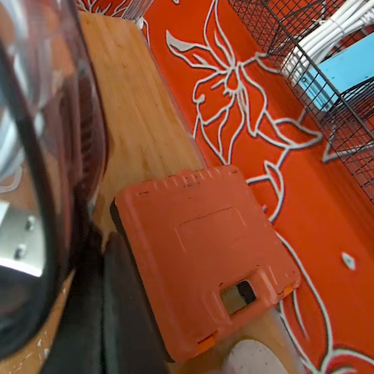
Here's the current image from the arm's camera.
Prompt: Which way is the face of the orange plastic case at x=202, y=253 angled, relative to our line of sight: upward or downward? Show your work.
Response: Normal (right, down, forward): [0.59, -0.45, -0.67]
Result: up

